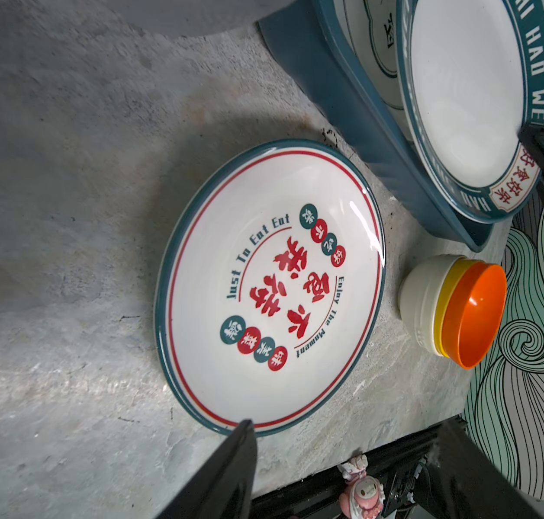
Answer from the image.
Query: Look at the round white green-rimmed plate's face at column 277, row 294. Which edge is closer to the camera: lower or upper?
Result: Upper
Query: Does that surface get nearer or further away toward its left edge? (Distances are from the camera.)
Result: Nearer
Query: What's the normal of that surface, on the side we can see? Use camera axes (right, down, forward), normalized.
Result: [0.54, 0.16, -0.82]
